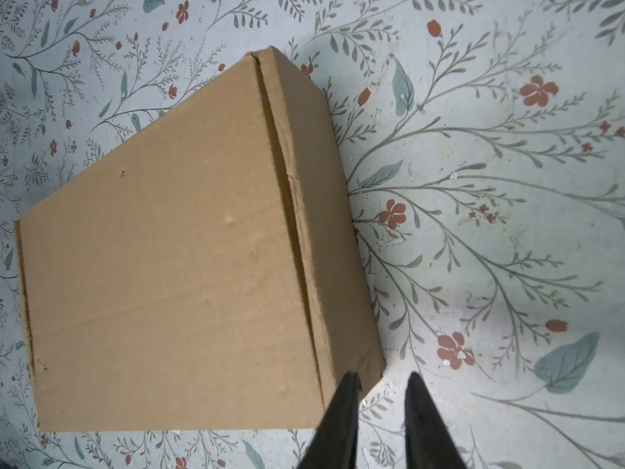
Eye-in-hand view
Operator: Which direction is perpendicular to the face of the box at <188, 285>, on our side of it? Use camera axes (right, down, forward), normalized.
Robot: [-0.59, 0.02, -0.81]
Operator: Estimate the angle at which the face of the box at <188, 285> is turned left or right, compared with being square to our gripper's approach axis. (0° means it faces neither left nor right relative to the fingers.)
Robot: 25 deg left.
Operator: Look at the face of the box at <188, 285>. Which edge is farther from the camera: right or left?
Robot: The left edge.
